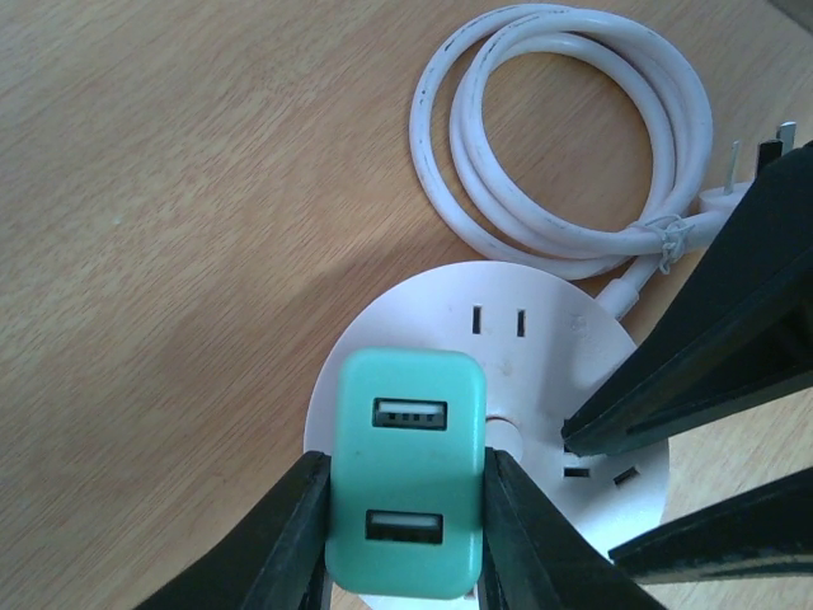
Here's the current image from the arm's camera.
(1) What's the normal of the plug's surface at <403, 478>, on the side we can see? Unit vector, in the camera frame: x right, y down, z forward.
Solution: [-0.02, -0.17, -0.98]
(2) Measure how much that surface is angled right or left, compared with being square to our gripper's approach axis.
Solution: Left by 1 degree
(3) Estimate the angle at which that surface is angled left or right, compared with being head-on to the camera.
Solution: Left by 1 degree
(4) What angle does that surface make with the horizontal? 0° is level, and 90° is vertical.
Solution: 10 degrees
